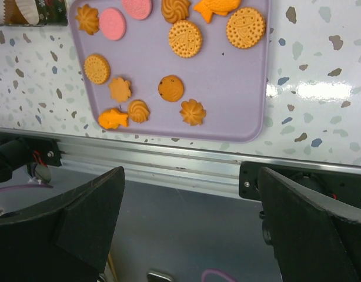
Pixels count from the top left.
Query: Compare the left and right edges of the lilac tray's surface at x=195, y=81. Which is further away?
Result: Left.
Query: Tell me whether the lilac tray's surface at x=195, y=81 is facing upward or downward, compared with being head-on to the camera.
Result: Down.
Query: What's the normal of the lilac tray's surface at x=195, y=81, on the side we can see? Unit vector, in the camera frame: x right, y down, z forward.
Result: (-0.36, 0.42, -0.83)
